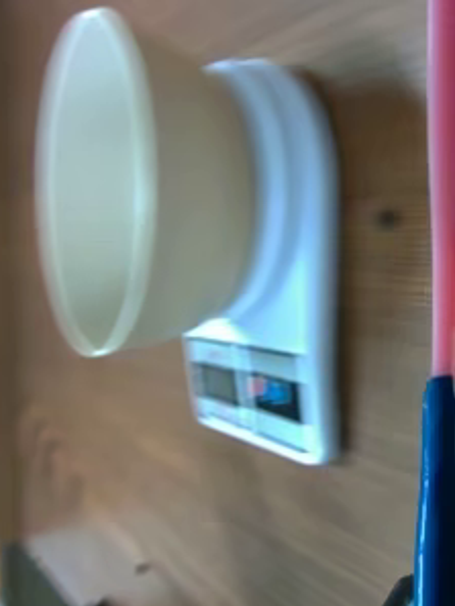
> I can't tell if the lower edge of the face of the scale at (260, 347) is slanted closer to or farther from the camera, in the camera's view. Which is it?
Farther from the camera
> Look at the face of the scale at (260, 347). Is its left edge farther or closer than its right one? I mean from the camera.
Farther
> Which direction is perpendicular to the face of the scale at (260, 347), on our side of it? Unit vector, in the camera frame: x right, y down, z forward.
x=-0.89, y=0.14, z=-0.42
